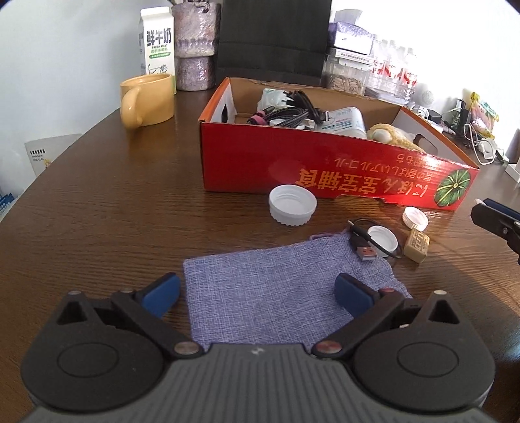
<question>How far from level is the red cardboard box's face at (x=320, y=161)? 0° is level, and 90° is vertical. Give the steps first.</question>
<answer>Normal (right, down, forward): (0.01, 0.69, -0.72)
Up: (0.08, -0.75, -0.65)
Result: 87 deg</answer>
